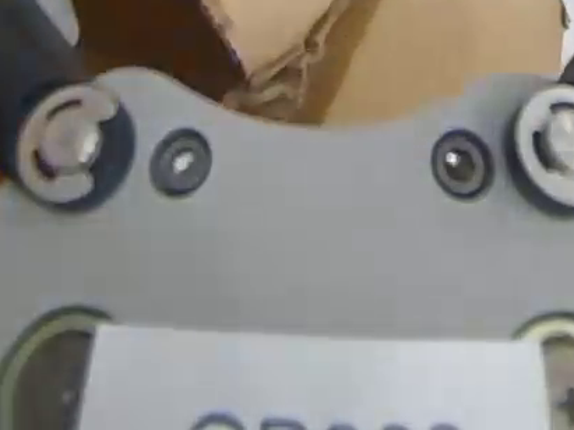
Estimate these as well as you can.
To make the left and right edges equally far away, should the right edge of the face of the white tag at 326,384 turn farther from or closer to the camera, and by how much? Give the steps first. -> Normal (right, down, forward): (-0.06, -0.30, -0.95)
Result: turn it farther from the camera by 1°
